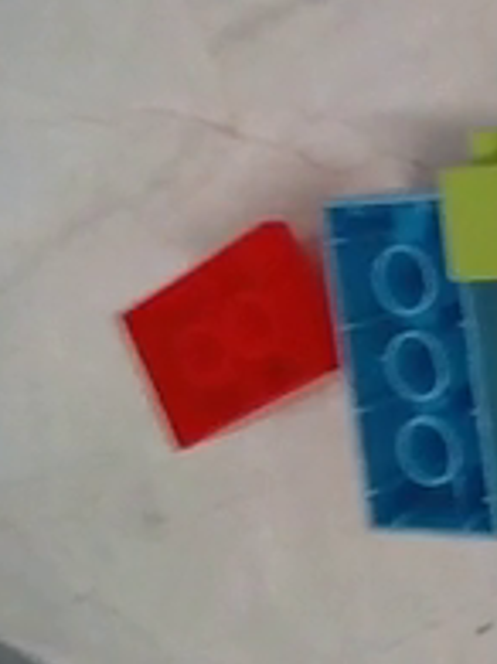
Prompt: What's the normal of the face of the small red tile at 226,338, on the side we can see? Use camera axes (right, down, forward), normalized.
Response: (-0.64, 0.26, -0.72)

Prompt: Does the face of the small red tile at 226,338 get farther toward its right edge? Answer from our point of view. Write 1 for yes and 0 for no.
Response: 0

